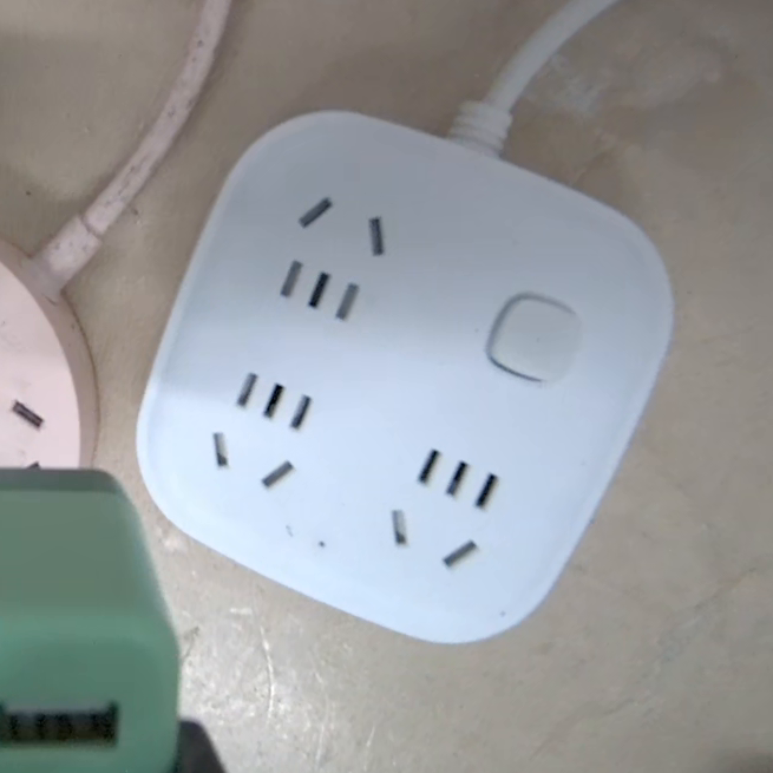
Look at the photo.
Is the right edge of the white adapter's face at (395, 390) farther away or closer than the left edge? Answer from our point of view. Farther away
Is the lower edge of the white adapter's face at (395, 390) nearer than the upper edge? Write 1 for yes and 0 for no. 0
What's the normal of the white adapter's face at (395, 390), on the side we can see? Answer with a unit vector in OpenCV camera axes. x=0.21, y=0.17, z=-0.96
